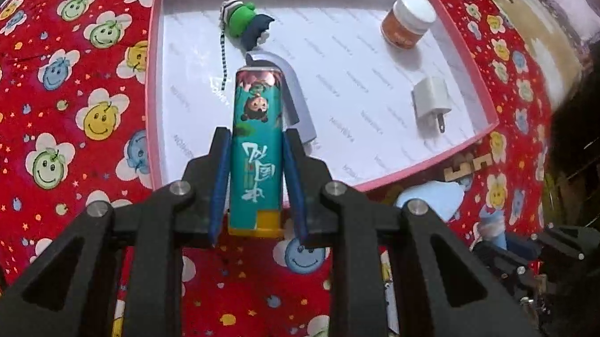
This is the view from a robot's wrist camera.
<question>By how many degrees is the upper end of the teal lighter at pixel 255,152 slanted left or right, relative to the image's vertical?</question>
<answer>2° right</answer>
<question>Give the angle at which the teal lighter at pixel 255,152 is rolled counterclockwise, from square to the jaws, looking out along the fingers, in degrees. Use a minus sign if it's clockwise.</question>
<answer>-3</answer>
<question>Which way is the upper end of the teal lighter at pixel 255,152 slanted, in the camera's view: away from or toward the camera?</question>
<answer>Away from the camera</answer>
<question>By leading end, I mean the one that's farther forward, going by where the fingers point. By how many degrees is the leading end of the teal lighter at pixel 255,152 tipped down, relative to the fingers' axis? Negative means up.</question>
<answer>-47</answer>
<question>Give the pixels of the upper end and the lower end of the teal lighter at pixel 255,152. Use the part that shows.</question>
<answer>258,66 and 252,237</answer>
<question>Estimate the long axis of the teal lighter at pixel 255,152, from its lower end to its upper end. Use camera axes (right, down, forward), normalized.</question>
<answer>(-0.02, -0.99, 0.12)</answer>
